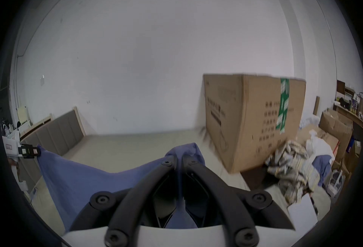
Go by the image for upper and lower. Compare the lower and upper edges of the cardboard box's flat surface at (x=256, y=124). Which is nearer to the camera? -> the upper edge
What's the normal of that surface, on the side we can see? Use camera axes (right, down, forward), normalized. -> [-0.01, 0.42, -0.91]
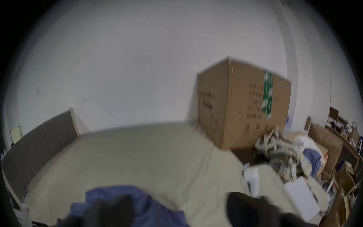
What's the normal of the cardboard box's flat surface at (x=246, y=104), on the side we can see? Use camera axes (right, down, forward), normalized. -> [0.06, 0.22, -0.97]
